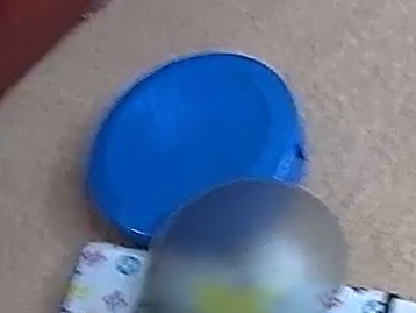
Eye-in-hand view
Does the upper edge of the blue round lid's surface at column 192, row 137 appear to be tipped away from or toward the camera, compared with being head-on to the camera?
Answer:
Away from the camera
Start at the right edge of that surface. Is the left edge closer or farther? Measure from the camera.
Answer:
Farther
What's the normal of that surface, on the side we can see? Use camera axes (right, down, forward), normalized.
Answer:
x=-0.36, y=-0.52, z=-0.77
